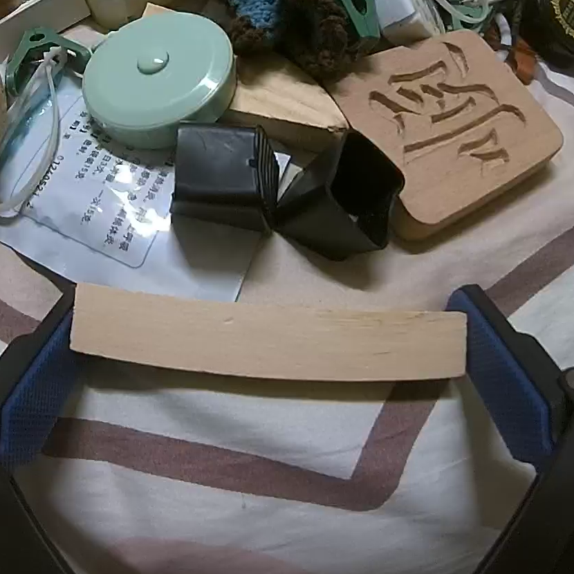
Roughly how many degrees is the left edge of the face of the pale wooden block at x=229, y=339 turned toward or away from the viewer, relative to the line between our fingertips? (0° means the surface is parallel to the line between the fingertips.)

Toward by 2 deg

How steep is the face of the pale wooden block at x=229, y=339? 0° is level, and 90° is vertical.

12 deg

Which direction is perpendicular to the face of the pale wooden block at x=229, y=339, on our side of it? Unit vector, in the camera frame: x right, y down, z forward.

[0.09, -0.07, -0.99]

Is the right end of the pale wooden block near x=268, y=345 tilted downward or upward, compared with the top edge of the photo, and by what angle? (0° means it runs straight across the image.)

Down by 5 deg

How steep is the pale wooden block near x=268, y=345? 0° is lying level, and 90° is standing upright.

0 deg

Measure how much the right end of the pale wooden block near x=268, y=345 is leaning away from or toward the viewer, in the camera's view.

Away by 4 deg

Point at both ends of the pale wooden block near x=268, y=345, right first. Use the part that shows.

x=465, y=348 and x=73, y=316

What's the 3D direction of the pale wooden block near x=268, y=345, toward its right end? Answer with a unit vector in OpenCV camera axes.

[0.99, 0.09, 0.09]

